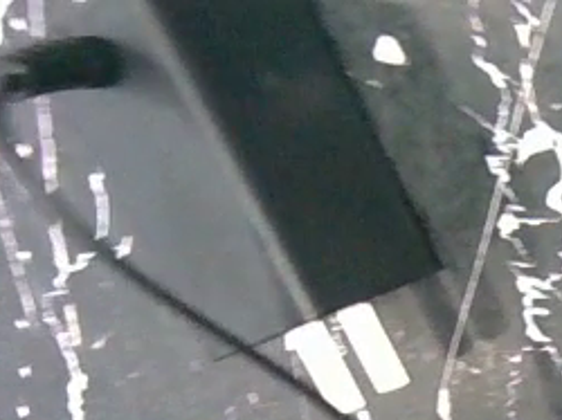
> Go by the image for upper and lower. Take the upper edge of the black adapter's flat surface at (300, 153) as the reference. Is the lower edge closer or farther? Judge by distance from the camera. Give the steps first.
Normal (right, down, forward): x=0.61, y=-0.36, z=-0.70
Result: Closer
